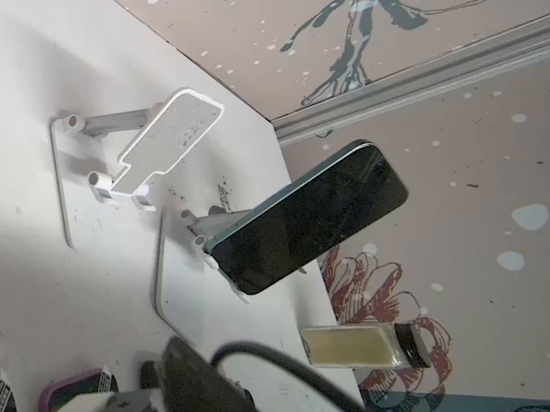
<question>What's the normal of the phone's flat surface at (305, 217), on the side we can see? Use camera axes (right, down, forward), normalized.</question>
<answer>x=0.46, y=0.53, z=-0.71</answer>
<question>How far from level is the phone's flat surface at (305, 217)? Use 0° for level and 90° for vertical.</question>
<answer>62°</answer>
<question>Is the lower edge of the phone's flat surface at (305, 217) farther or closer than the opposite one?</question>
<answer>farther</answer>
